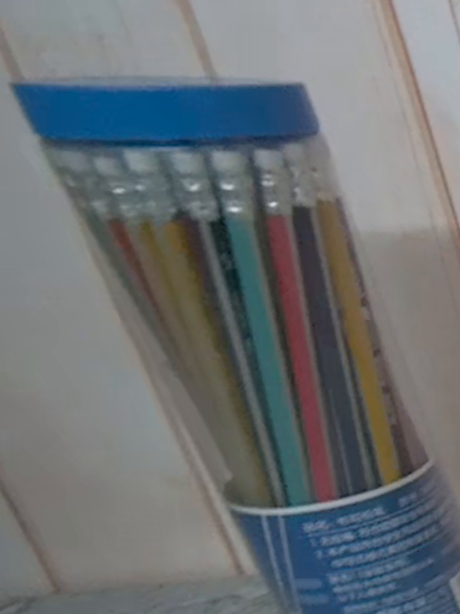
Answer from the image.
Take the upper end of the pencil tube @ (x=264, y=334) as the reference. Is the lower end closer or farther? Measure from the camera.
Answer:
farther
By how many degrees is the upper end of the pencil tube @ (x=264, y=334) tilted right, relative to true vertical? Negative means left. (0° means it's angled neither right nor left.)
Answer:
9
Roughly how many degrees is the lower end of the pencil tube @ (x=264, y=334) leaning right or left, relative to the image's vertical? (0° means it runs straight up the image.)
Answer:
13 deg right
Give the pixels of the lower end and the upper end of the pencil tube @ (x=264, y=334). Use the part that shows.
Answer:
(x=302, y=504) and (x=222, y=149)
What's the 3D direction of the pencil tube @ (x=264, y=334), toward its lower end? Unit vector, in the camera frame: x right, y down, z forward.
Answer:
(0.10, 0.95, 0.29)
